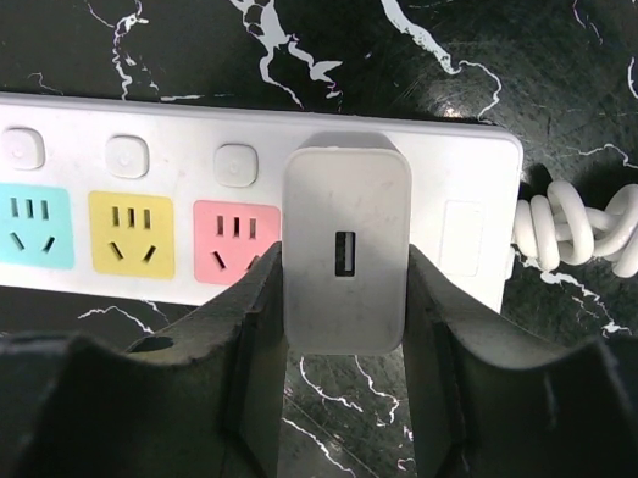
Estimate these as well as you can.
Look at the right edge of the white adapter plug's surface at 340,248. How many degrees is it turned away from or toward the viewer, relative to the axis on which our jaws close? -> 3° away from the viewer
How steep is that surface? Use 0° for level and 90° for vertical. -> 8°
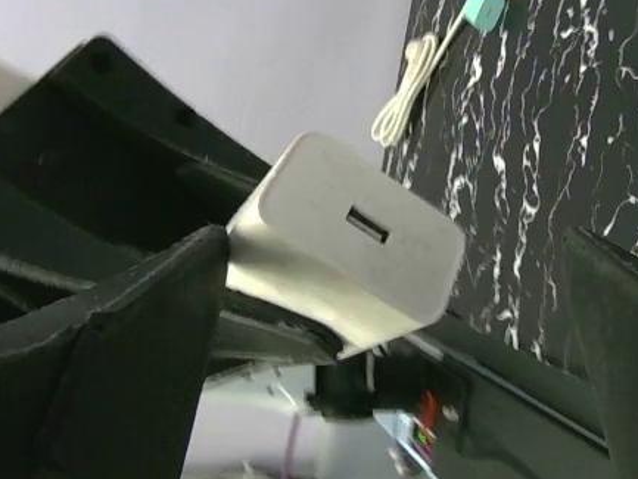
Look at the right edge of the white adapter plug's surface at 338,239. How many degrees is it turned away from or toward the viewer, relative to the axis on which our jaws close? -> 28° away from the viewer
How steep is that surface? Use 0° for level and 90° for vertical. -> 90°
